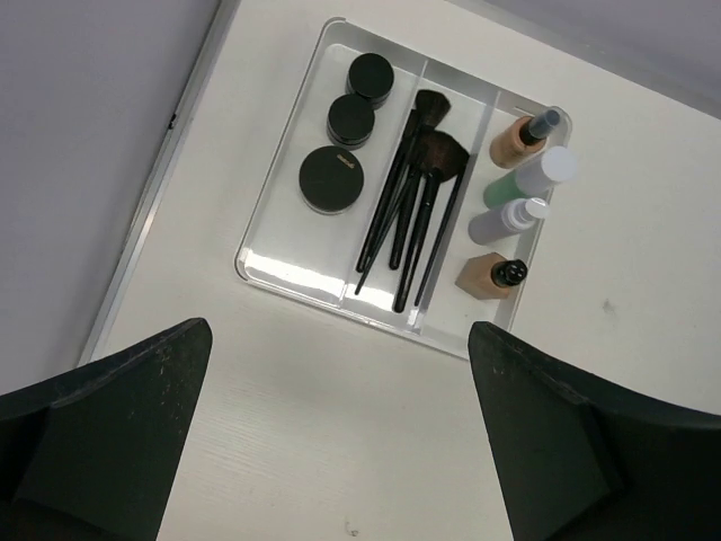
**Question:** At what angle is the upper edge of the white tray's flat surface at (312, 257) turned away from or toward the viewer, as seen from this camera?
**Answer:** 6 degrees away

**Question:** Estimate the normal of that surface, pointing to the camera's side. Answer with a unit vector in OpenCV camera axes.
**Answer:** (0.12, -0.08, -0.99)

